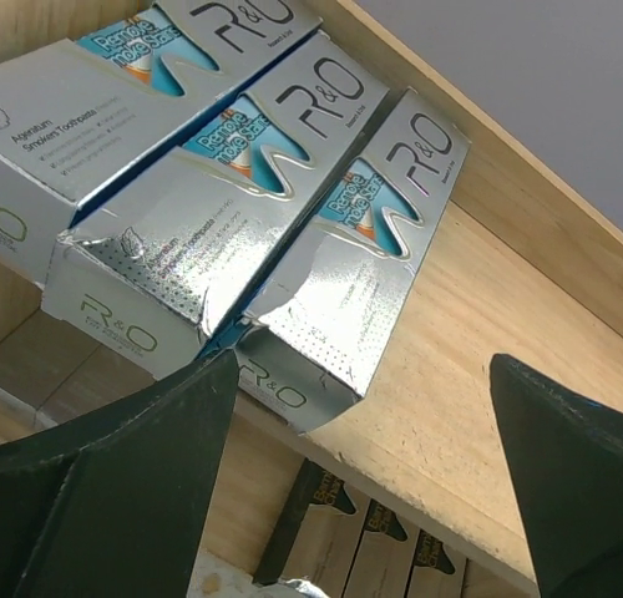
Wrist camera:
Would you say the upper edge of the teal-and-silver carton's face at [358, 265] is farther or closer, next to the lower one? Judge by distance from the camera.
Farther
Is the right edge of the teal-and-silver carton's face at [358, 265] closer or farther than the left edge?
Farther
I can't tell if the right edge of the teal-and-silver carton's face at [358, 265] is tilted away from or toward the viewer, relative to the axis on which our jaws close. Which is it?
Away from the viewer
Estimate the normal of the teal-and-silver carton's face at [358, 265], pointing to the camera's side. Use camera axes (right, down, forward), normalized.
[0.43, -0.48, -0.76]
